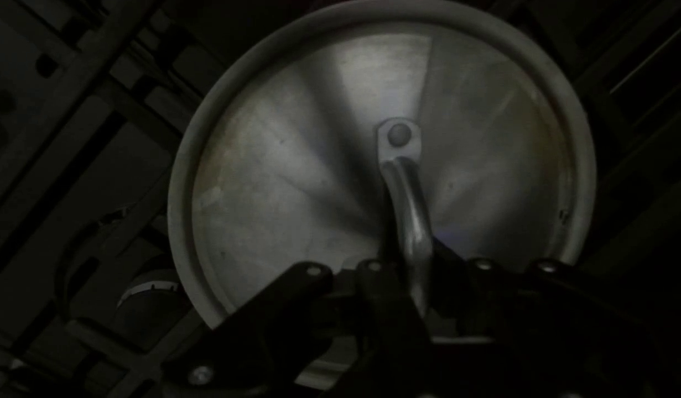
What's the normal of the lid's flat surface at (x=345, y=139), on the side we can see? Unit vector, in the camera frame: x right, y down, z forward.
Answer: x=0.04, y=0.33, z=-0.94
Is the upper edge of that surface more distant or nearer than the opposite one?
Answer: Nearer
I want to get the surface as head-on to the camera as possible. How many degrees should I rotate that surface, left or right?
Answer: Turn it left by 3 degrees
